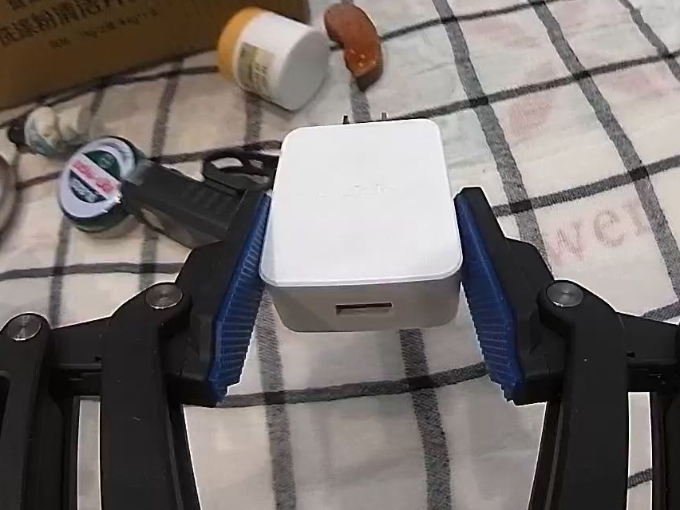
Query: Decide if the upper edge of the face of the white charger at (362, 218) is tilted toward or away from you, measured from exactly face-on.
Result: away
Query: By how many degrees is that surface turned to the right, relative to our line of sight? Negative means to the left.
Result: -6
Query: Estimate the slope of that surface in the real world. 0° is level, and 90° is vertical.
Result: 9°
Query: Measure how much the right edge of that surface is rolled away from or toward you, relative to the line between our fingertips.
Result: 5° toward
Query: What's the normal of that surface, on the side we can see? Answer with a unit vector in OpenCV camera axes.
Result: x=-0.12, y=-0.50, z=-0.86
